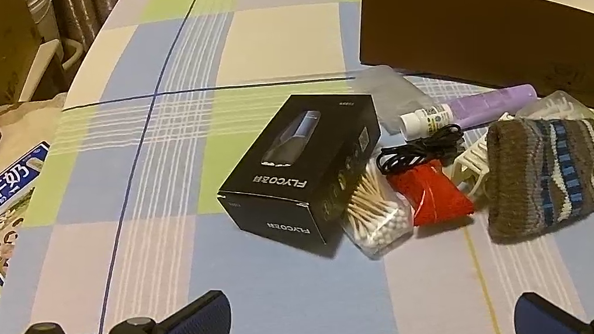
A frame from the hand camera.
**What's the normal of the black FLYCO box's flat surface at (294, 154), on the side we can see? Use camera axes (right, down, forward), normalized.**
x=-0.29, y=-0.74, z=-0.61

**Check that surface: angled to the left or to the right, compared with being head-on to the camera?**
to the left

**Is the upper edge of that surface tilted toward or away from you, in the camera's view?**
away from me

